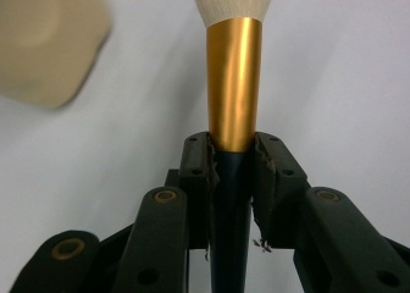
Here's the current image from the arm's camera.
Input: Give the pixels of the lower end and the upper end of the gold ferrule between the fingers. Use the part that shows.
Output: [231, 151] and [235, 17]
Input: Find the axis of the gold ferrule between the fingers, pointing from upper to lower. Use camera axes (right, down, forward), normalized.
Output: [-0.01, 0.97, 0.23]
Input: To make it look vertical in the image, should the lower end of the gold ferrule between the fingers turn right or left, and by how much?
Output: Turn it 2° right.
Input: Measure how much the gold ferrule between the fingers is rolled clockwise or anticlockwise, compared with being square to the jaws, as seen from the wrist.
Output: 1° clockwise.
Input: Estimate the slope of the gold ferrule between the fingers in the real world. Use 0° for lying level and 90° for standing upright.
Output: 20°.
